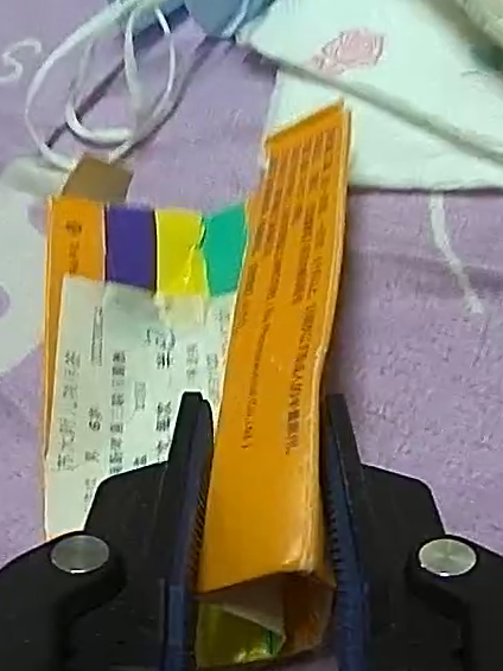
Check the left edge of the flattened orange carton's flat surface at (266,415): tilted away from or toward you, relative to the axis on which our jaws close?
Away.
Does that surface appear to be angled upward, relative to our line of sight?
Yes.
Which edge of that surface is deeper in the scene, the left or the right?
Left.
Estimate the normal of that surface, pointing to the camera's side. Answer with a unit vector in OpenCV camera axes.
[-0.56, -0.58, -0.59]
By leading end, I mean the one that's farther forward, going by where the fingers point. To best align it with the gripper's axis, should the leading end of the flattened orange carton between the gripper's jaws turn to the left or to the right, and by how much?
Turn it left by 7°.
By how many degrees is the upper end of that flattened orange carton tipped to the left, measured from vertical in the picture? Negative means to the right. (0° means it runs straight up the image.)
-7
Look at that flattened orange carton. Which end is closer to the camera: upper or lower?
Lower.
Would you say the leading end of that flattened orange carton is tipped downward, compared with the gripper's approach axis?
No.
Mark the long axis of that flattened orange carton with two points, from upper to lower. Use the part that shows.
(311,98) and (246,601)
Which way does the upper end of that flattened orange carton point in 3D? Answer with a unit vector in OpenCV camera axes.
[0.13, -0.78, 0.61]
